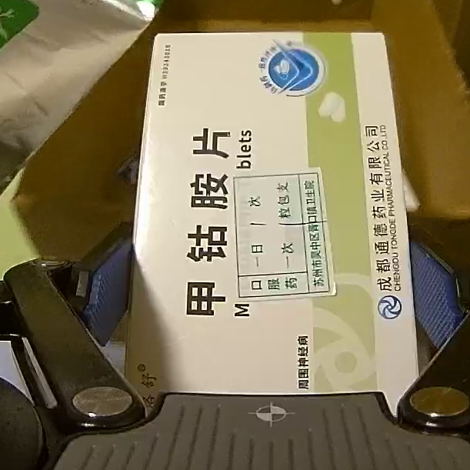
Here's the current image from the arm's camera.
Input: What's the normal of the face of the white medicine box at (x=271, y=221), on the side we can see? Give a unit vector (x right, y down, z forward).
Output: [-0.06, -0.30, -0.95]
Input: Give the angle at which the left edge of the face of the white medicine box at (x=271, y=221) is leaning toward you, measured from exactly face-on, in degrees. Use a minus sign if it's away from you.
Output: 0
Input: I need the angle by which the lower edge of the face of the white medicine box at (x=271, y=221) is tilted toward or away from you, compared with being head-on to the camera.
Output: 18 deg toward
